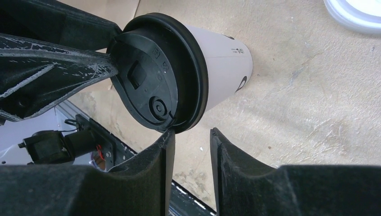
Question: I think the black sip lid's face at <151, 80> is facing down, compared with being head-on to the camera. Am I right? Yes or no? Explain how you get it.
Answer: Normal (right, down, forward): (-0.60, 0.37, -0.71)
Result: Yes.

